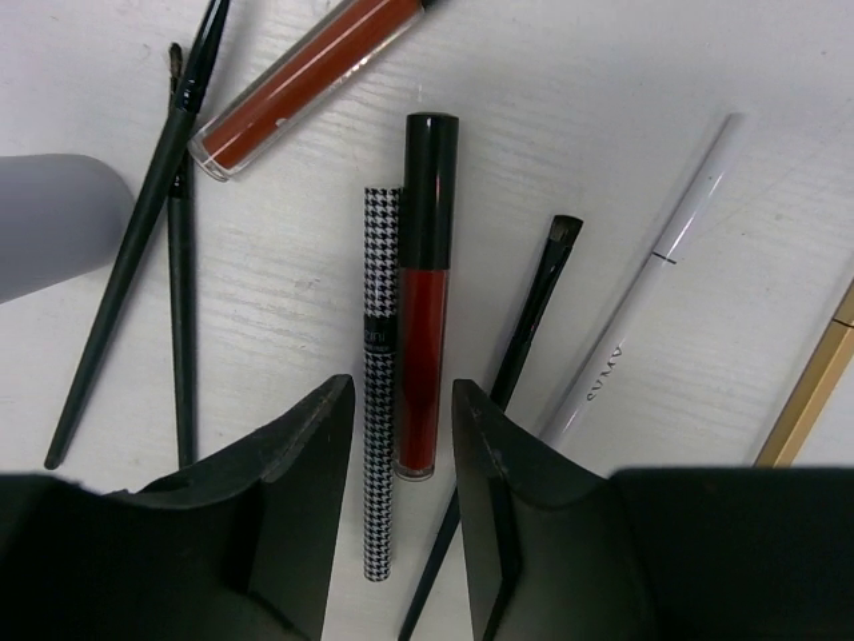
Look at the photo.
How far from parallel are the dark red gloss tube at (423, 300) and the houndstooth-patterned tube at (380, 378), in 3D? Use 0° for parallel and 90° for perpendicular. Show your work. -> Ends: upper (432, 113); lower (414, 480)
Axis, lower to upper (right, down, forward): (0.05, -0.94, -0.34)
Other ends: upper (383, 188); lower (376, 580)
Other axis, lower to upper: (0.05, -0.93, -0.35)
Result: 1°
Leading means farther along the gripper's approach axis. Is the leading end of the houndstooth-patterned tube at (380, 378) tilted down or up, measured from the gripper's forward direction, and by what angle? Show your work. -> Ends: upper (383, 188); lower (376, 580)
Axis, lower to upper (right, down, forward): (0.05, -0.93, -0.35)
Fingers: (0.00, -0.76, 0.65)
Result: 61° up
